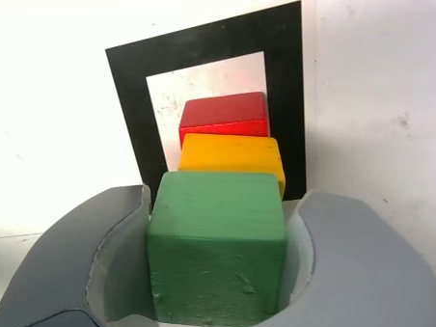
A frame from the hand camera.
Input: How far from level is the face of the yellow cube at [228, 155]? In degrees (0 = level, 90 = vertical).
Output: 84 degrees
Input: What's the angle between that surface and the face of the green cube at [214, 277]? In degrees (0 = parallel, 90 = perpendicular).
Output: 77 degrees
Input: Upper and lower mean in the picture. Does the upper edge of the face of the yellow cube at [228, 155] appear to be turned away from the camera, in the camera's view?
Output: yes
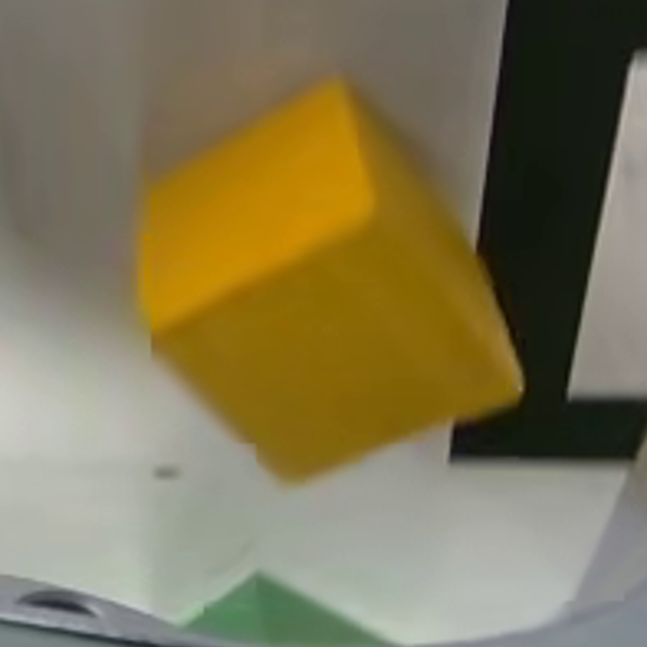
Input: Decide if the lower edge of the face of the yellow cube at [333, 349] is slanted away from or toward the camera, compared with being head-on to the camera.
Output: away
